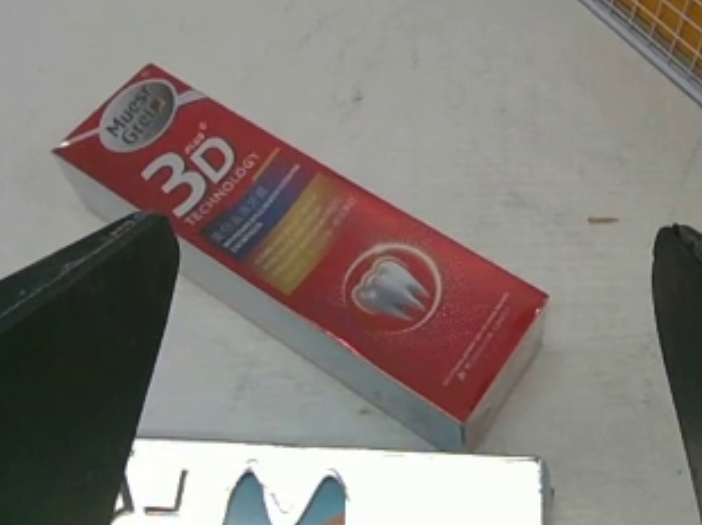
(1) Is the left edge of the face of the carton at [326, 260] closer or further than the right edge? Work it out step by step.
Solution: Normal (right, down, forward): (-0.11, -0.47, -0.88)
Result: Further.
